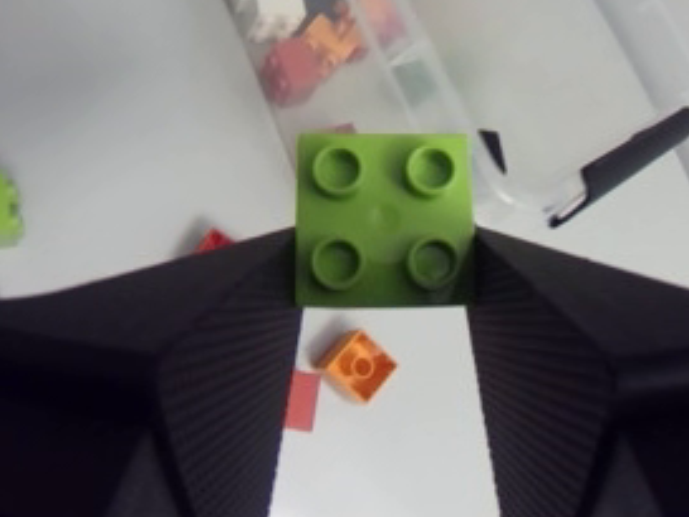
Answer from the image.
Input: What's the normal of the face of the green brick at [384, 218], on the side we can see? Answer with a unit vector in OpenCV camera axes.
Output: x=-0.08, y=0.05, z=-1.00
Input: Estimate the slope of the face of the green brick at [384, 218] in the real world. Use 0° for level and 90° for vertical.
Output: 32°
